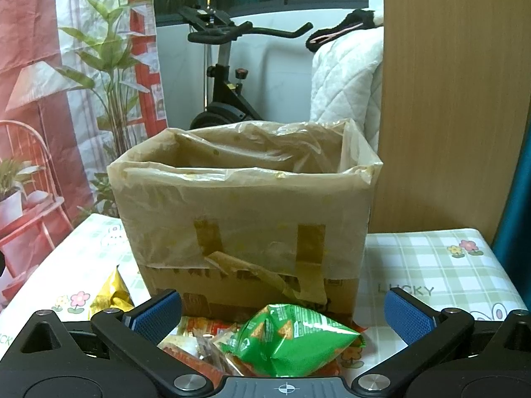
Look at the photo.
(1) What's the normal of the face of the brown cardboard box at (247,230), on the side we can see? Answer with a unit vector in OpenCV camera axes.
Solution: x=-0.18, y=0.48, z=-0.86
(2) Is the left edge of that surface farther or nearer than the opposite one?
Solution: farther
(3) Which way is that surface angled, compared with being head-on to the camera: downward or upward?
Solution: downward
